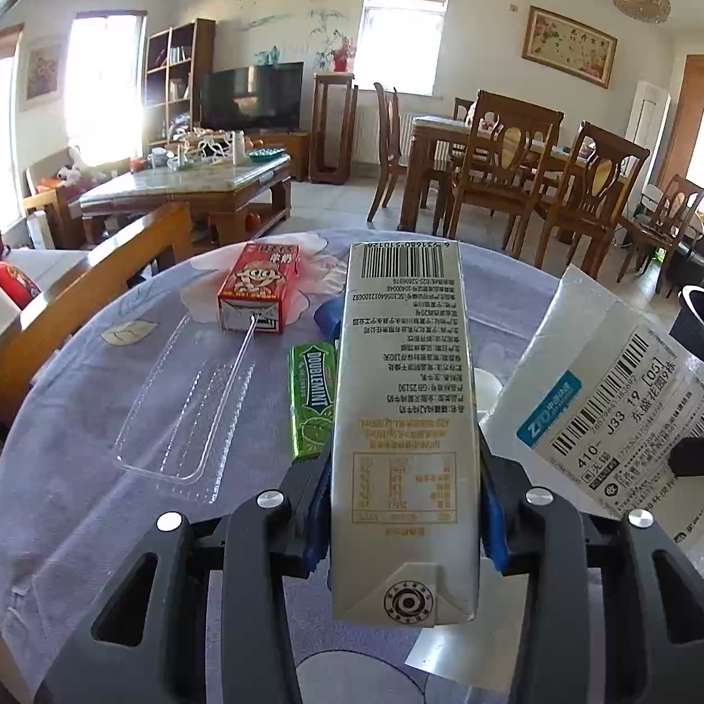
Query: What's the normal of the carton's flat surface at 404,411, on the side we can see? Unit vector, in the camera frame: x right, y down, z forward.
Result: x=-0.10, y=-0.40, z=-0.91
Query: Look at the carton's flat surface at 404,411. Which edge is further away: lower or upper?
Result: Upper.
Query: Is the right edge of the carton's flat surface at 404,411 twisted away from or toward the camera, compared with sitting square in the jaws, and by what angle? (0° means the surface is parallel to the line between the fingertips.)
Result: Away by 1 deg.
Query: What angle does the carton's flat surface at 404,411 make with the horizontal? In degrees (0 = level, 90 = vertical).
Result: 26 deg.
